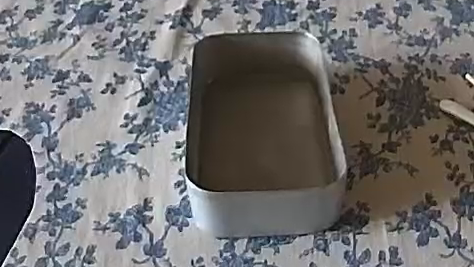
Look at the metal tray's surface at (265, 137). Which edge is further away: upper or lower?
The upper edge.

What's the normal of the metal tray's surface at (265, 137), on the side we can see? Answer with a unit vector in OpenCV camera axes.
(-0.04, -0.72, -0.69)

